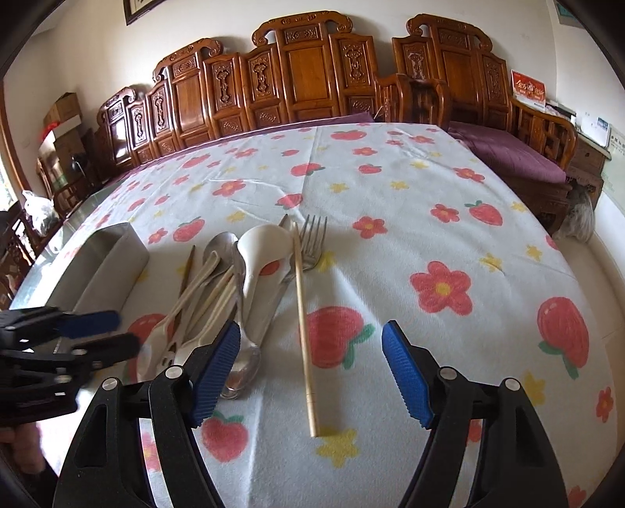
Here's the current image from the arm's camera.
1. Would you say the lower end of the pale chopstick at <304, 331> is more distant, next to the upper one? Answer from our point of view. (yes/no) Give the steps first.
Ends: lower <314, 437>; upper <295, 224>
Axis, upper to lower (right, down, forward): [0.10, 0.71, -0.70]
Result: No.
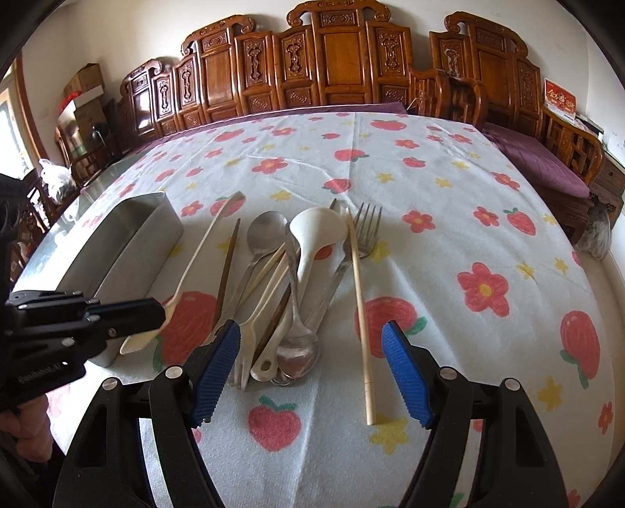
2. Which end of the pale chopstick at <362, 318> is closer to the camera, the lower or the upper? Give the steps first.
Ends: upper <348, 210>; lower <370, 425>
Axis, lower to upper (right, down, forward): [0.01, -0.76, 0.65]
Result: The lower end.
